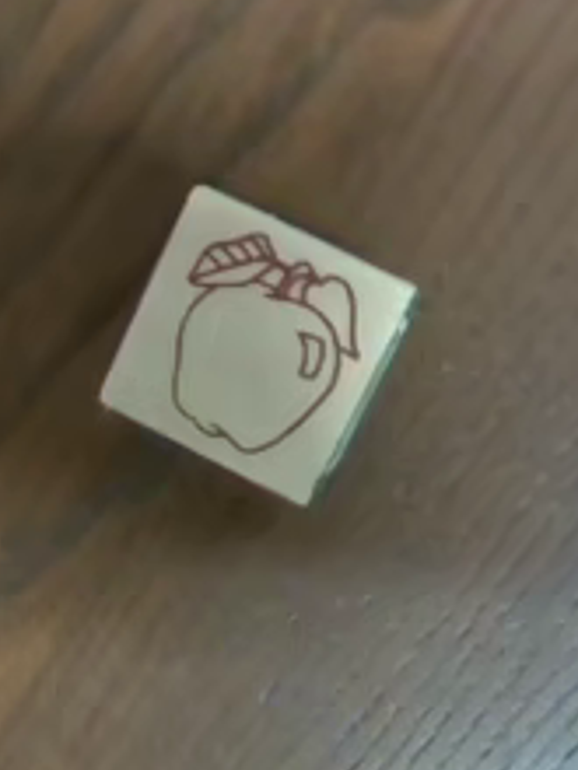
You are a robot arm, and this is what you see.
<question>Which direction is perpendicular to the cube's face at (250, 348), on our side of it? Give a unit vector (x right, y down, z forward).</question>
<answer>(-0.12, 0.01, -0.99)</answer>
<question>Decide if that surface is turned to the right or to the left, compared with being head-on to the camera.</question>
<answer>left</answer>
